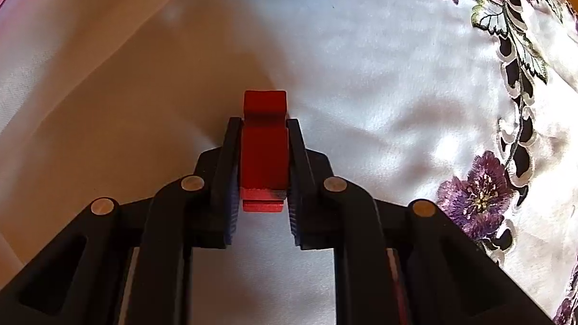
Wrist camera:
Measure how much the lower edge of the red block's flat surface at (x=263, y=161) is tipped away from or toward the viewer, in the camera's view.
toward the viewer by 11°
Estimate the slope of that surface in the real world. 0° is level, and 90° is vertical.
10°
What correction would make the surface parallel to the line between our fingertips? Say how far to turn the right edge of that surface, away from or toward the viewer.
turn it away from the viewer by 3°
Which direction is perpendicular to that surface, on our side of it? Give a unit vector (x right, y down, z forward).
[0.04, -0.19, -0.98]
